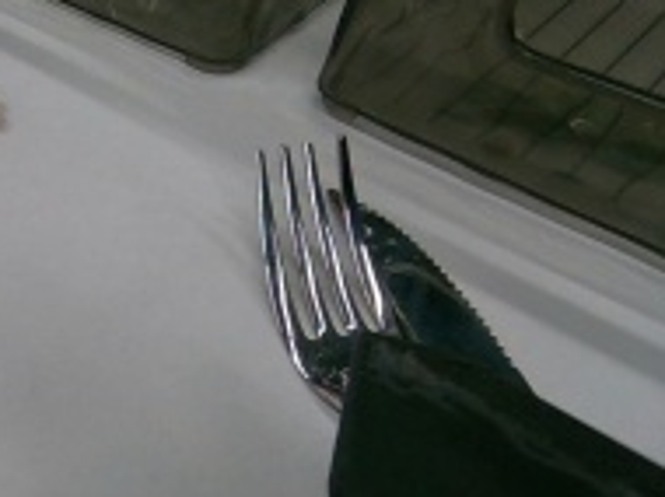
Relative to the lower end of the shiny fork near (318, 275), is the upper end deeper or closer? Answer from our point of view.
deeper
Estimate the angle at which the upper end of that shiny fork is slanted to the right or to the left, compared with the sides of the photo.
to the left by 9 deg
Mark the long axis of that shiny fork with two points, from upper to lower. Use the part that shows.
(297, 144) and (339, 407)
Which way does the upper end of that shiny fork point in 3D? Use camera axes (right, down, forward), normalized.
(-0.13, -0.73, 0.67)
